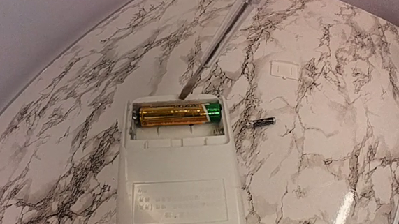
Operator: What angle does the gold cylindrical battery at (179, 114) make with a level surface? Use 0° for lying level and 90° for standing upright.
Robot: 7°
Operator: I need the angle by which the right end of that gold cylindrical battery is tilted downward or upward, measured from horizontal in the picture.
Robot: 5° up
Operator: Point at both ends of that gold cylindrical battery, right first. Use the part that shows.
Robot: (221, 111) and (137, 118)
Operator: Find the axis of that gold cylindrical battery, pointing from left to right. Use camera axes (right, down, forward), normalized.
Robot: x=0.99, y=-0.08, z=0.09
